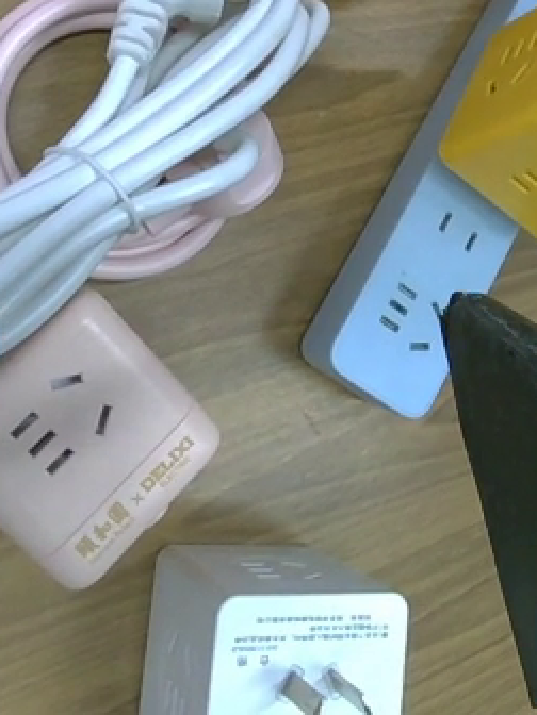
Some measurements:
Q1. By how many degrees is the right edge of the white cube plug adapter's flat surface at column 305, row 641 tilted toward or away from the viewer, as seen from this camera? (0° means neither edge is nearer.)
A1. 28 degrees away.

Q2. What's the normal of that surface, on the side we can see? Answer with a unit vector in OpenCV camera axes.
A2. [0.41, 0.02, -0.91]

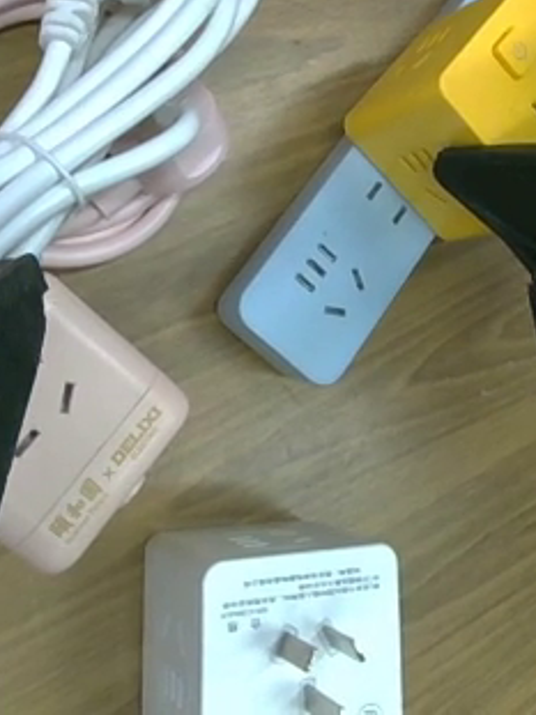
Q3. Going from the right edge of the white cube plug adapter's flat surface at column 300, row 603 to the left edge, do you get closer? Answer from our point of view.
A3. Yes.

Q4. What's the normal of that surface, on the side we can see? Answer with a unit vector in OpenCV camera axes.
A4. [0.38, -0.05, -0.92]

